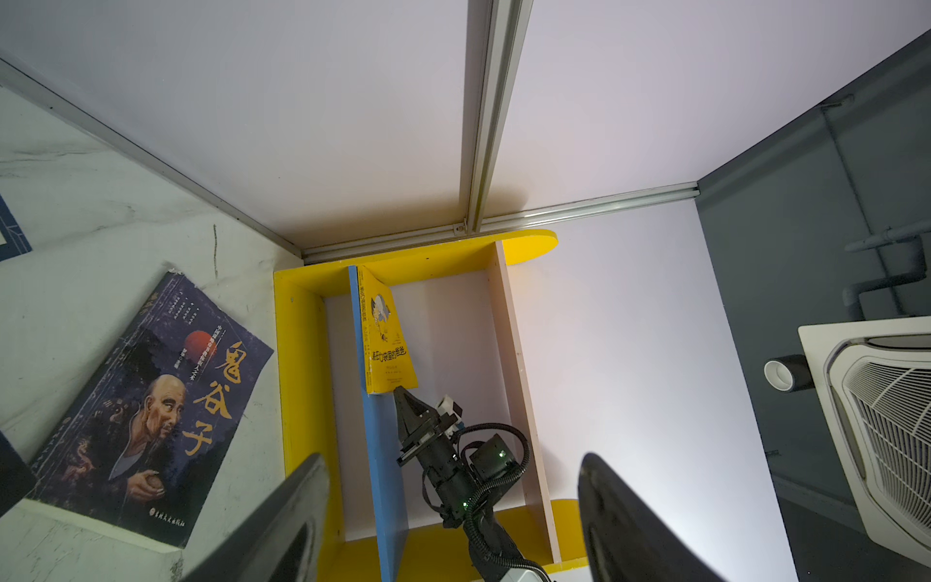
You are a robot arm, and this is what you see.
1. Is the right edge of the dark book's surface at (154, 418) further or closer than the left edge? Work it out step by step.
Normal (right, down, forward): x=0.98, y=-0.21, z=0.02
Result: Further
